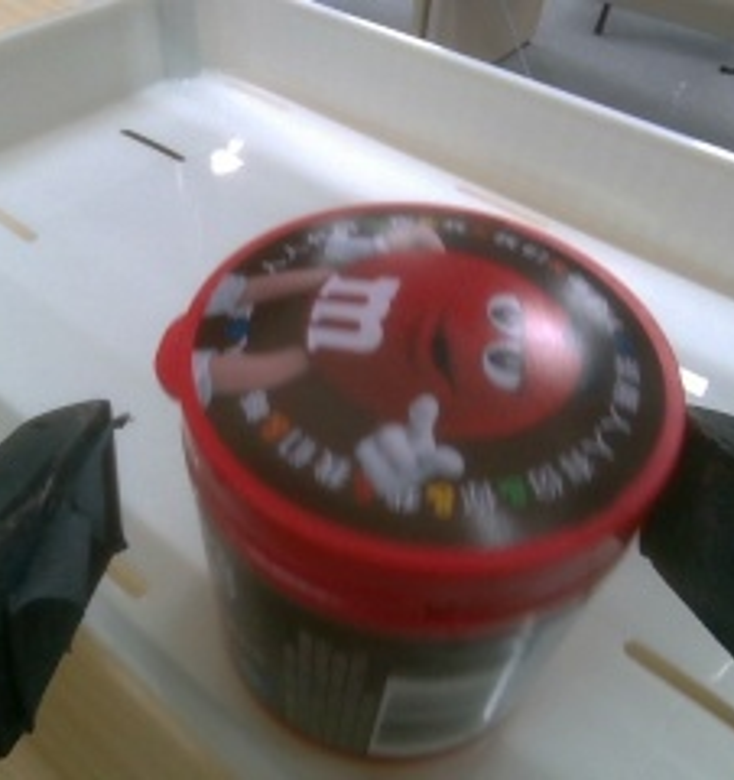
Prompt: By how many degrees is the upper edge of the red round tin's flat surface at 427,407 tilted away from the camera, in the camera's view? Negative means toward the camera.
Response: 38

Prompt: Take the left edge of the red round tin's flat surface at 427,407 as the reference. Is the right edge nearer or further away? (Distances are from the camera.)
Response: Further away

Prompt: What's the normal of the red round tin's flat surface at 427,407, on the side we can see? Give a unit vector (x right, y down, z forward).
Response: [0.13, -0.62, -0.77]

